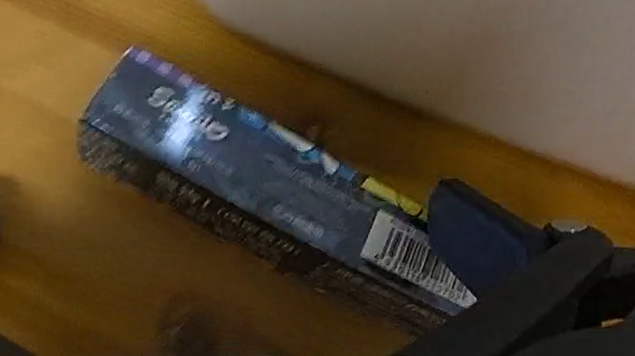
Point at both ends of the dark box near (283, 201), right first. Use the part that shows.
(471, 303) and (97, 90)
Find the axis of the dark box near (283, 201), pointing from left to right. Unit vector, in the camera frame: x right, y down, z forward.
x=0.85, y=0.50, z=0.17
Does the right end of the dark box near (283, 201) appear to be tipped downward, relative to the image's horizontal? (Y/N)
Y
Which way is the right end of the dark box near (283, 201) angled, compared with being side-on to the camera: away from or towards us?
Away
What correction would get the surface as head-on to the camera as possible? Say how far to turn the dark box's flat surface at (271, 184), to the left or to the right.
Turn it left by 16°
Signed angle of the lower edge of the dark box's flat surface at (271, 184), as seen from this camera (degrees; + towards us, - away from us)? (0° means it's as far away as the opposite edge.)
13
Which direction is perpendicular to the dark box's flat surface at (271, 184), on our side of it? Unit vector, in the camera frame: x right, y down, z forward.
x=0.32, y=-0.22, z=-0.92
